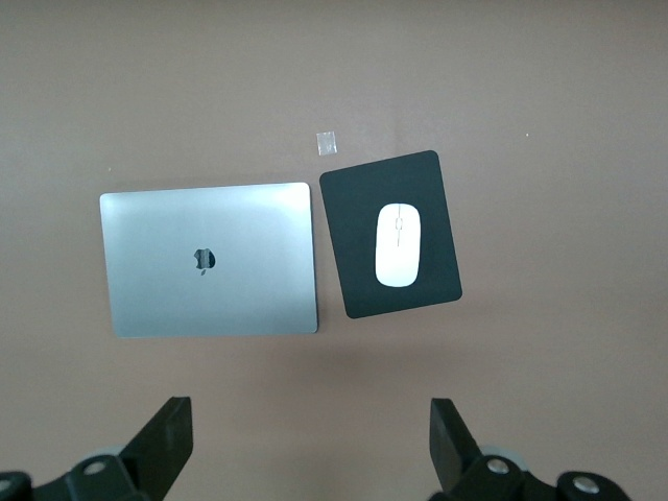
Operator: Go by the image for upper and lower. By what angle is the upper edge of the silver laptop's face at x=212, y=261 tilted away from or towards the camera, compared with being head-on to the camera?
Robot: towards by 8°
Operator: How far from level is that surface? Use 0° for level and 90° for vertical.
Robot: 1°
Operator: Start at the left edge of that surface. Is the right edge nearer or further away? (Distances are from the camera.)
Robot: nearer
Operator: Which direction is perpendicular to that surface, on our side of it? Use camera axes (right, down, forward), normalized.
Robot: (-0.08, 0.11, -0.99)
